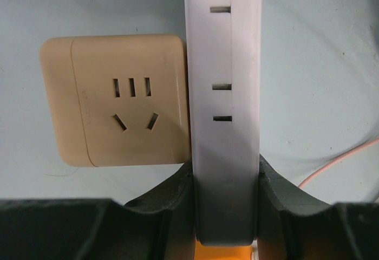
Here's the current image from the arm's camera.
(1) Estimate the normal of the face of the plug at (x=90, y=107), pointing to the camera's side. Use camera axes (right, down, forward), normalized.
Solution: x=-0.13, y=0.26, z=-0.96
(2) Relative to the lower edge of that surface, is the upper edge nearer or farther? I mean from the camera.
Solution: nearer
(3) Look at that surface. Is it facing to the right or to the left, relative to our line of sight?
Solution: to the left
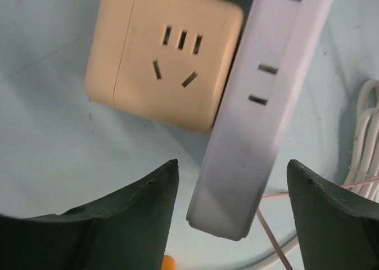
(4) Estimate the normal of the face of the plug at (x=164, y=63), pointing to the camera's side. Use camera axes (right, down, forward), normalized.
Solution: x=-0.19, y=0.16, z=-0.97
